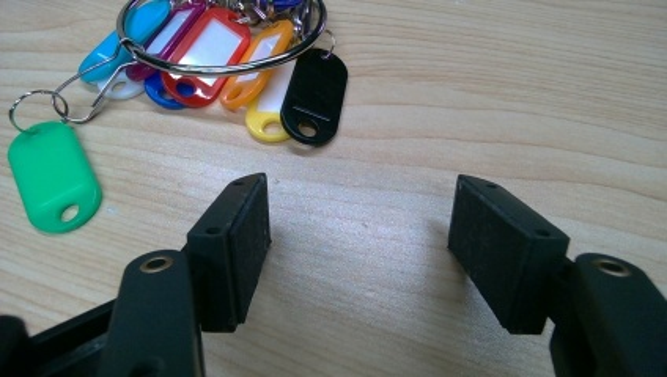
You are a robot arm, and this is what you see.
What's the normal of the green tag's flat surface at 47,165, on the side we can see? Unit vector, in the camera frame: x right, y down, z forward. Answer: x=0.04, y=-0.51, z=-0.86
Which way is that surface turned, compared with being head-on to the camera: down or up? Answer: Up
